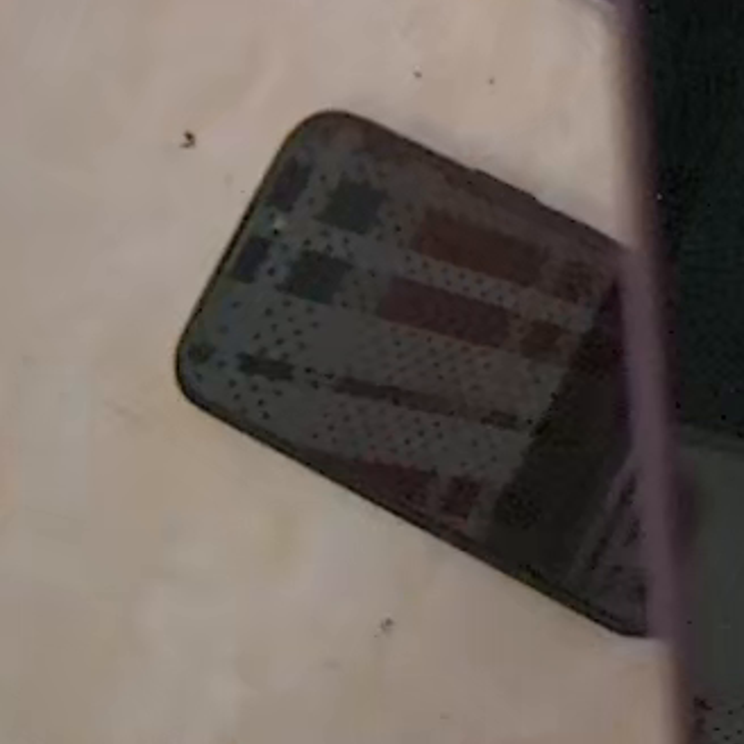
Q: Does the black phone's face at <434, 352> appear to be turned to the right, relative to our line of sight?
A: no
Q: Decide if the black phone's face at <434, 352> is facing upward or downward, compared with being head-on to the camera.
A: up
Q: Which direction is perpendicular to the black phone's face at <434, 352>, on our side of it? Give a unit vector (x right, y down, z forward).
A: [-0.68, -0.21, -0.70]
